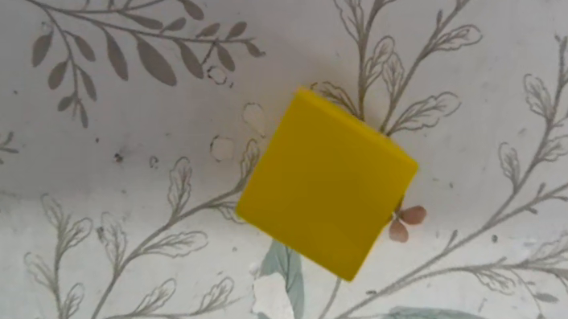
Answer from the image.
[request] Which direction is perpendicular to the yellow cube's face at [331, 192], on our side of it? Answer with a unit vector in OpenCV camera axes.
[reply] x=-0.06, y=0.18, z=-0.98
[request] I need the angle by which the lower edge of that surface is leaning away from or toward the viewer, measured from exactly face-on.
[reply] 14° away
